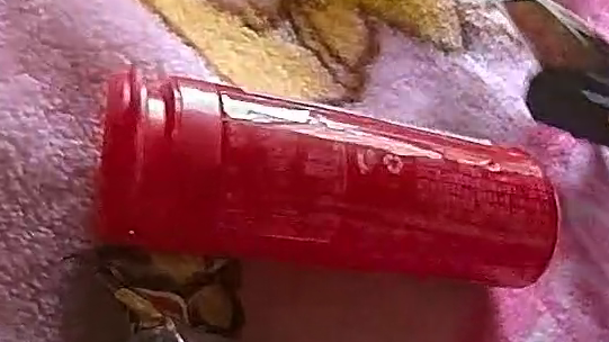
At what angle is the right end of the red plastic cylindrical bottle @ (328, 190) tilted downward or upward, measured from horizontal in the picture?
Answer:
10° down.
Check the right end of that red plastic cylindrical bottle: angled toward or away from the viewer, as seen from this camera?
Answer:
Away.
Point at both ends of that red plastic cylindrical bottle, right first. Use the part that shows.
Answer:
(557, 233) and (97, 153)
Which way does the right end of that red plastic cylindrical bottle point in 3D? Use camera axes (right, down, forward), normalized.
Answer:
(0.91, 0.16, 0.38)
